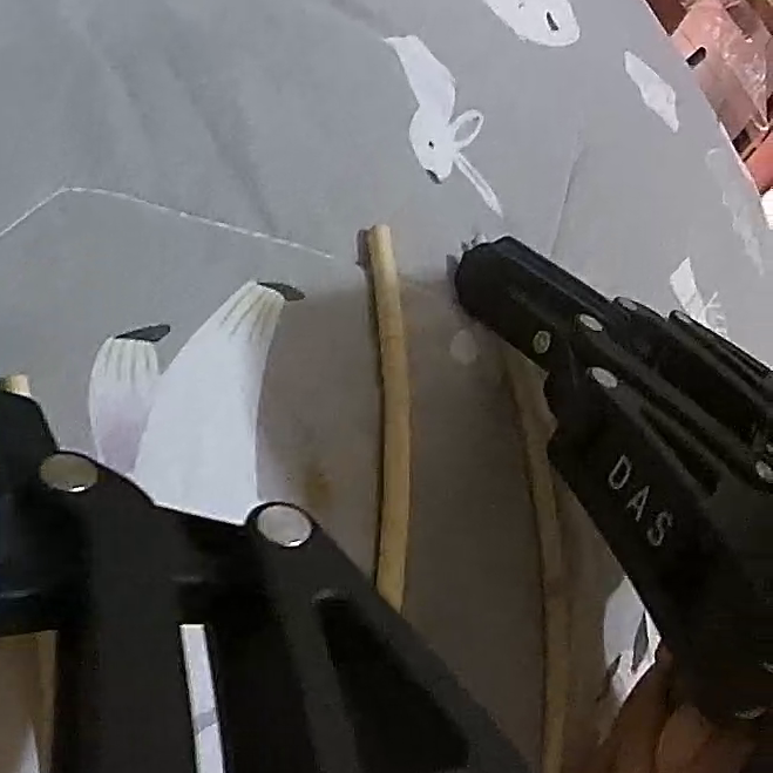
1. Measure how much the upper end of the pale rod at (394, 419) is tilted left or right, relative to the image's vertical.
1 deg left
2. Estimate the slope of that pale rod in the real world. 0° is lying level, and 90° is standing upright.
2 deg
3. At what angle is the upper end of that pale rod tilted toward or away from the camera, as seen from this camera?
20 deg away
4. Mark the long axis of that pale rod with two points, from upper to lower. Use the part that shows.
(376, 225) and (386, 614)
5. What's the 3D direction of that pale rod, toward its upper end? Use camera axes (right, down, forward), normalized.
[-0.10, -0.93, 0.36]
